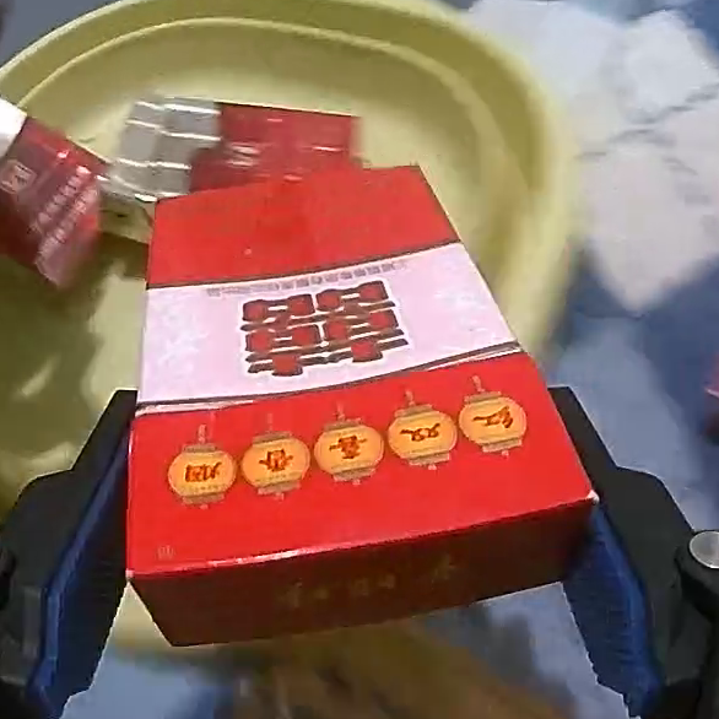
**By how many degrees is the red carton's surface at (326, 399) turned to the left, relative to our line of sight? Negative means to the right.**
6

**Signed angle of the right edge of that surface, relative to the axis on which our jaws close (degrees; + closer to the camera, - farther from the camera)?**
4

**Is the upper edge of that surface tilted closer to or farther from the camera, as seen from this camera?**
farther

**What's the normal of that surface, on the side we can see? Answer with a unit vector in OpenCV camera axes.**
(-0.05, -0.69, -0.72)

